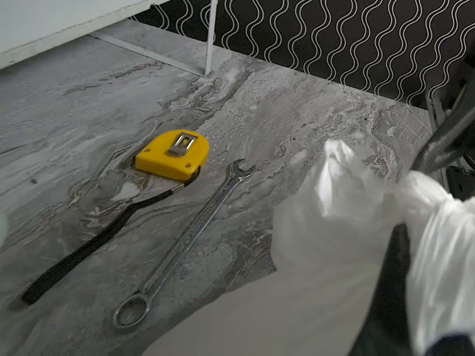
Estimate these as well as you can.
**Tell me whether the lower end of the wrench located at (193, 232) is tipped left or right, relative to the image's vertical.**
Left.

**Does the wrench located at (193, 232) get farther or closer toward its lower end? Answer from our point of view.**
Closer.

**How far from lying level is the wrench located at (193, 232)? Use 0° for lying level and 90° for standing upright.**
0 deg.

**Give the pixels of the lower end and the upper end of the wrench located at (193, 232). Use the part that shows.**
(118, 329) and (246, 161)

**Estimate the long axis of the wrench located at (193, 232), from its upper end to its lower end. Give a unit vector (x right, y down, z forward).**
x=-0.46, y=0.68, z=-0.57

